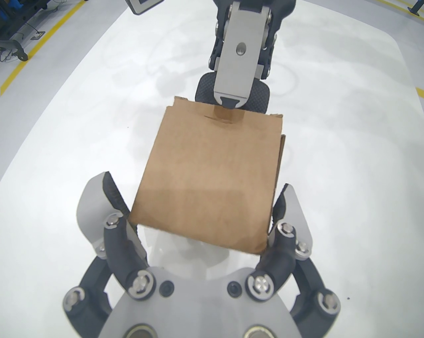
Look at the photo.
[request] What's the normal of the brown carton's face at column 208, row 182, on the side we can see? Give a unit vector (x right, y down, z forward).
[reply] (0.06, -0.39, -0.92)
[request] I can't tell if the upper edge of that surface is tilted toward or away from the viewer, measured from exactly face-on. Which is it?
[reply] away
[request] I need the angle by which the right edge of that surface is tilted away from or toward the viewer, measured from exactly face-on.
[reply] away by 3 deg
